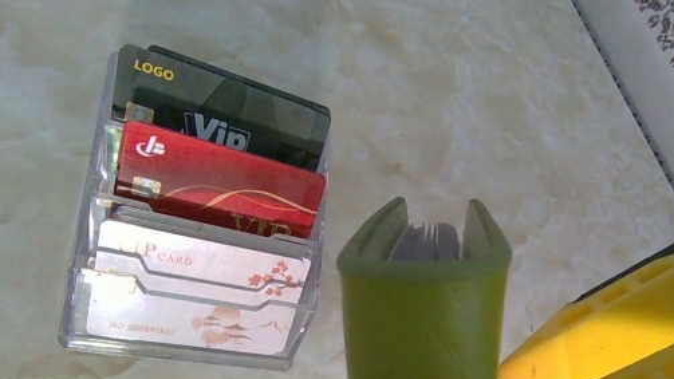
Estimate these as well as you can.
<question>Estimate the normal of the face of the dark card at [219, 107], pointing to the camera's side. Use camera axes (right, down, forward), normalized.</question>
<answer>(0.29, 0.16, -0.94)</answer>
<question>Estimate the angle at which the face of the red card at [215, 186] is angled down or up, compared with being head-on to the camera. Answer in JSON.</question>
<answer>{"direction": "down", "degrees": 14}</answer>
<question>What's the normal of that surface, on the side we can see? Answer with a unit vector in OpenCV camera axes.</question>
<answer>(0.26, 0.25, -0.93)</answer>
